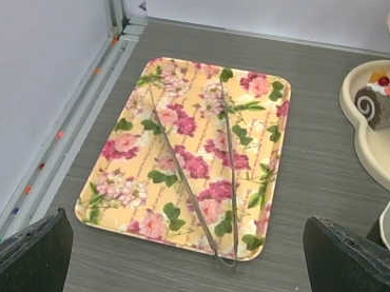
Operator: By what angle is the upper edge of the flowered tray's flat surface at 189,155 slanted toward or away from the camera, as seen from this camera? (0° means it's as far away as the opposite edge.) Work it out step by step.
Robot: Normal (right, down, forward): (0.00, -0.65, -0.76)
Result: 39° away from the camera
